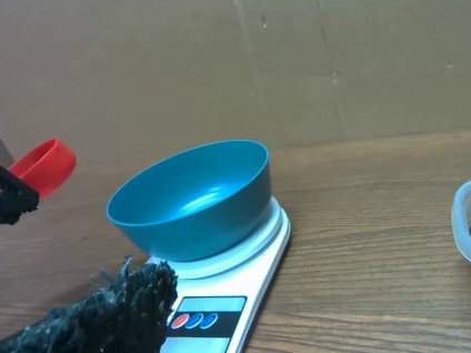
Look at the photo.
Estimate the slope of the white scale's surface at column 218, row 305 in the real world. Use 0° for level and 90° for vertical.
6 degrees
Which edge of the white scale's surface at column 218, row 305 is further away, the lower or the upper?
Upper
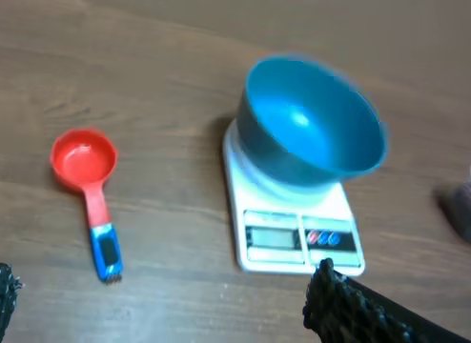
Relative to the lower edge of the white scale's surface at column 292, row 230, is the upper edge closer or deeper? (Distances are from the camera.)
Deeper
